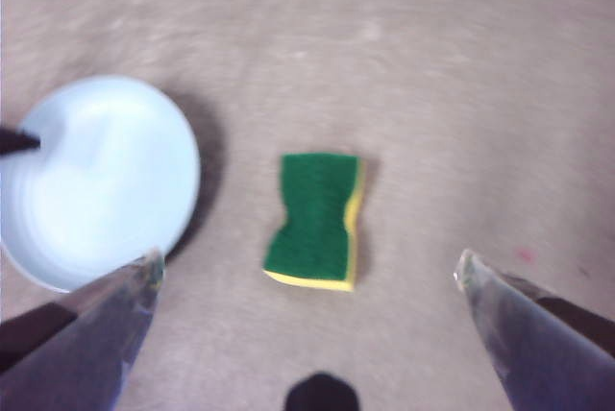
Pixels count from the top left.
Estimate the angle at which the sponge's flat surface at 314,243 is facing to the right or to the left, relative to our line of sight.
11 degrees to the left.
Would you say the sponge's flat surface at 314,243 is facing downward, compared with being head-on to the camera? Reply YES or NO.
NO
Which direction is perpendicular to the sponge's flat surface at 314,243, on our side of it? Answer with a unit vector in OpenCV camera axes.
x=-0.20, y=-0.31, z=-0.93
